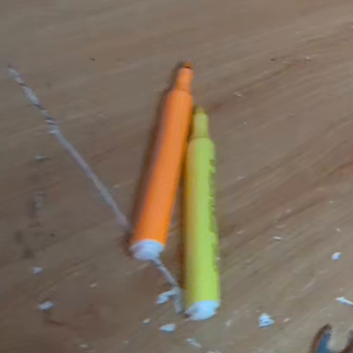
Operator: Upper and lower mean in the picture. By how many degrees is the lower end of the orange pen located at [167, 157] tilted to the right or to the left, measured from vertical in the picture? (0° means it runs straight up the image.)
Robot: Left by 12°
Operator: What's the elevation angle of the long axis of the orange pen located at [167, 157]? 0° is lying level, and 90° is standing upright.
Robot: 0°
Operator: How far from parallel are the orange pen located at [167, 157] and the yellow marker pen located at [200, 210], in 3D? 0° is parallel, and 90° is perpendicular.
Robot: 9°
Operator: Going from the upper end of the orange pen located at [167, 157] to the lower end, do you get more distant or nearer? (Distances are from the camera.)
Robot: Nearer
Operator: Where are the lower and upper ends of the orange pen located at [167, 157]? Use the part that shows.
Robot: [144, 260] and [187, 62]
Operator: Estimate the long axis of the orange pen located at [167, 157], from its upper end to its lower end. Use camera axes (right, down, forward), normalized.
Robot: [-0.12, 0.87, -0.48]
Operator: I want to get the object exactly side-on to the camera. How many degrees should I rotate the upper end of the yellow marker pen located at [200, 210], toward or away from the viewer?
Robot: Turn it toward the viewer by 27°
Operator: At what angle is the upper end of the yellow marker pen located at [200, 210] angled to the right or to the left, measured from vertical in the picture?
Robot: Left by 1°
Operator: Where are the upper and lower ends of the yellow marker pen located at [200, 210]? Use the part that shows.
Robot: [199, 108] and [201, 319]
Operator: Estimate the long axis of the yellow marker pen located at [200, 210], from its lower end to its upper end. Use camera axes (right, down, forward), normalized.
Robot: [-0.04, -0.87, 0.49]
